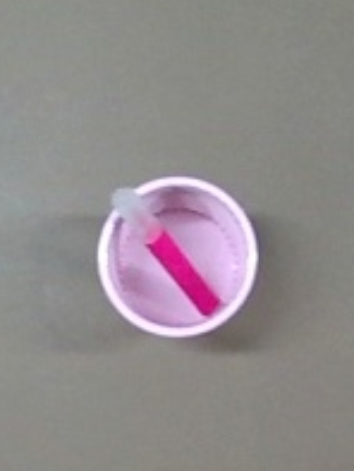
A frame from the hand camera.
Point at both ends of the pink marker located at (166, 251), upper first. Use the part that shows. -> (118, 190) and (214, 312)
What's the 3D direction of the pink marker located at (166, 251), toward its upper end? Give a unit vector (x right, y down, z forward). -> (-0.44, -0.57, -0.70)
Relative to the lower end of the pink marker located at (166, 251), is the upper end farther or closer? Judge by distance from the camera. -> Closer
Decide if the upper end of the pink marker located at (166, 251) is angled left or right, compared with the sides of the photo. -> Left
